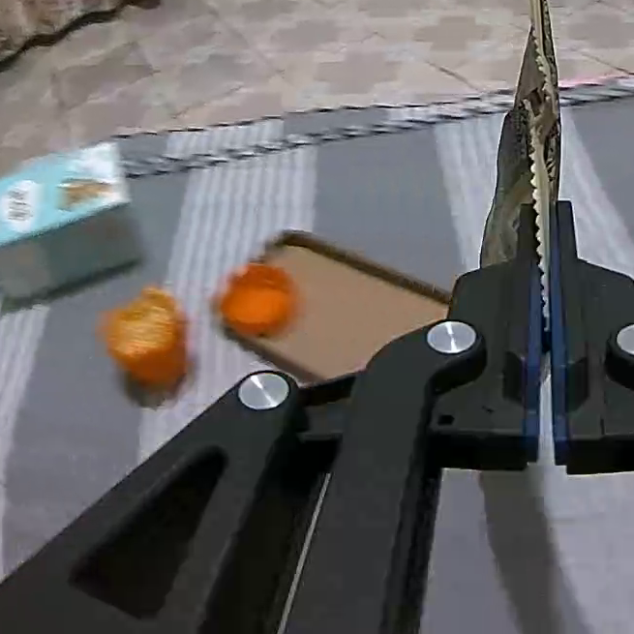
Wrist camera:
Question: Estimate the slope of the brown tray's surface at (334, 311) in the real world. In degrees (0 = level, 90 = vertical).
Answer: 0 degrees

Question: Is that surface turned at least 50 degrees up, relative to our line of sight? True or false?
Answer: false

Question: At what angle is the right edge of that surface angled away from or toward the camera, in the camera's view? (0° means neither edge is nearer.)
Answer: 16 degrees toward the camera

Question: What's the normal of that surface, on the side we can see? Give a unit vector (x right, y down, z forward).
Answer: x=-0.24, y=-0.60, z=-0.76

